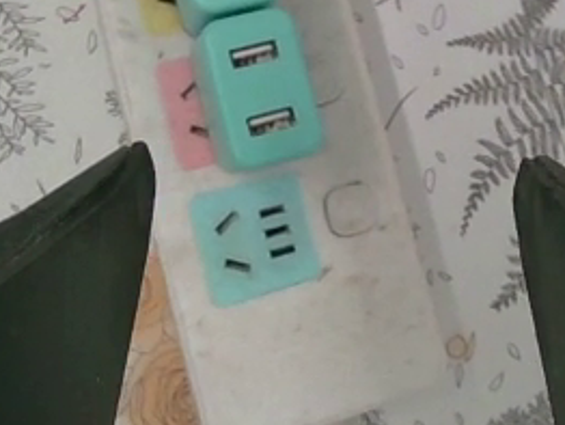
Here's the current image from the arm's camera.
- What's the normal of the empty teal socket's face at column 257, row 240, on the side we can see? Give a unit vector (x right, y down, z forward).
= x=0.14, y=0.03, z=-0.99
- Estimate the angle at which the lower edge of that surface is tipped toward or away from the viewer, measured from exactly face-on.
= Away from the viewer by 3 degrees.
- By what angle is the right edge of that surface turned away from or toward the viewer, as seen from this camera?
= Away from the viewer by 7 degrees.
